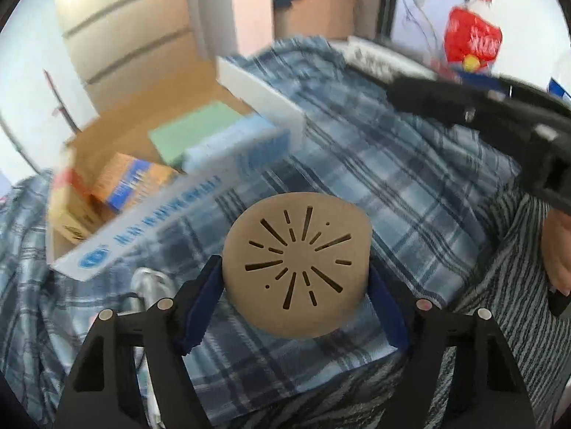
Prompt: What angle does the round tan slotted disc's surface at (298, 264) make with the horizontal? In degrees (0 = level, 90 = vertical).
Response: 3°

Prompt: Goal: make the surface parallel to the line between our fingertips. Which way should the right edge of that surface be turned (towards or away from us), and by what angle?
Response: turn it away from us by 2°

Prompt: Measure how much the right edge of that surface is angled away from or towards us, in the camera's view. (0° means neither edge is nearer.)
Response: towards us by 1°

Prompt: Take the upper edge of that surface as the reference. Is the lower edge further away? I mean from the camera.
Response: no

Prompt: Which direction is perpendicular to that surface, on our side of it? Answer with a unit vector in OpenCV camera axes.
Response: (-0.06, -0.49, -0.87)

